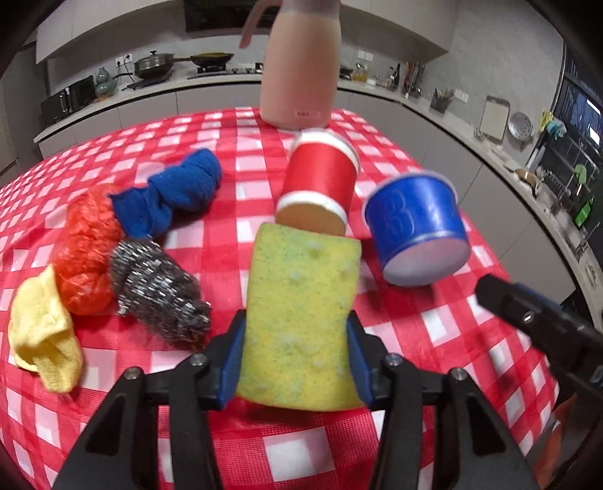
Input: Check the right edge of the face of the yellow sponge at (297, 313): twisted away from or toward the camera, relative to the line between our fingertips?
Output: away
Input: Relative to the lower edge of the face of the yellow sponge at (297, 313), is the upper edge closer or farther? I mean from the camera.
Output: farther
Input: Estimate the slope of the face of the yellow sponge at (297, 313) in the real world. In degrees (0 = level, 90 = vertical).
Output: 15 degrees
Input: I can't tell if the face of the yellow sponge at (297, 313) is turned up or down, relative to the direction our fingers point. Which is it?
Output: up
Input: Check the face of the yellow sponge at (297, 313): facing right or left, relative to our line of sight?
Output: right
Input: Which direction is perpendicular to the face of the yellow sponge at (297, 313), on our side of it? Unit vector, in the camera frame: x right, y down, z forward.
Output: [0.19, -0.43, -0.88]
